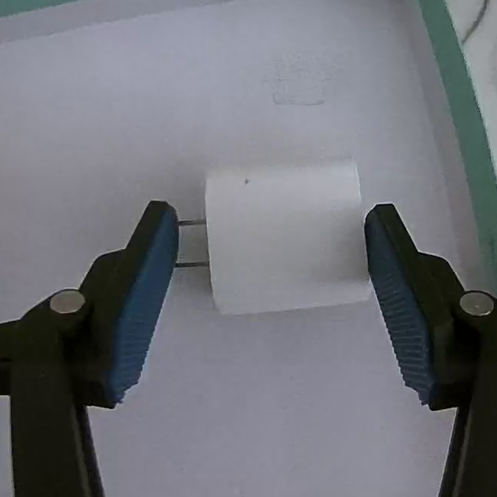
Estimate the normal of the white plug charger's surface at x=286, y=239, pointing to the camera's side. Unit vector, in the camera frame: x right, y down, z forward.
(-0.06, 0.03, -1.00)
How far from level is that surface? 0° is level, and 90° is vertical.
2 degrees
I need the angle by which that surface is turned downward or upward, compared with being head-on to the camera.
down by 1 degree
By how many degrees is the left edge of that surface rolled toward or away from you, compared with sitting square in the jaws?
away by 2 degrees
